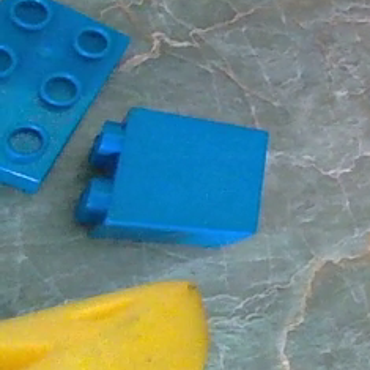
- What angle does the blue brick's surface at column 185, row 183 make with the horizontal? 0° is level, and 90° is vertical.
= 1°
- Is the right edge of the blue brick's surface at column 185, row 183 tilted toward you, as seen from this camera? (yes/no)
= no
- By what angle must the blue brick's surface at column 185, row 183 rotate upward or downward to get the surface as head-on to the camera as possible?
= turn it 9° downward
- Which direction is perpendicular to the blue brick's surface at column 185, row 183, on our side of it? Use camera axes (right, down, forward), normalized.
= (0.22, -0.15, -0.96)
